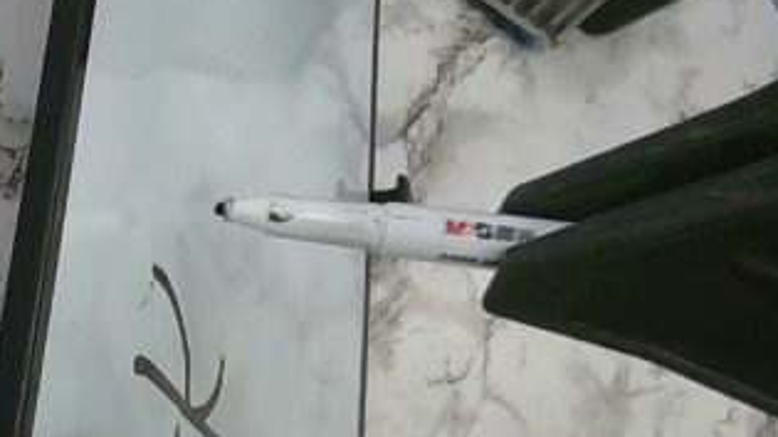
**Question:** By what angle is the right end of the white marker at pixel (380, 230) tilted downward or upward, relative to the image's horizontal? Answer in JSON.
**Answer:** {"direction": "down", "degrees": 6}

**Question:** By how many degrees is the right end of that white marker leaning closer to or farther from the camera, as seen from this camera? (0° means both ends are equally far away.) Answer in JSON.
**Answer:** {"direction": "closer", "degrees": 7}

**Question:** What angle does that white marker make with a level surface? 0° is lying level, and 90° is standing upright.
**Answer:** 45 degrees

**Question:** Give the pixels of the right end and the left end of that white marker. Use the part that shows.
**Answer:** (562, 248) and (215, 214)

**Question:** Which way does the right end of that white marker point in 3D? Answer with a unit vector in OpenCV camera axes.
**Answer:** x=0.99, y=0.11, z=-0.11

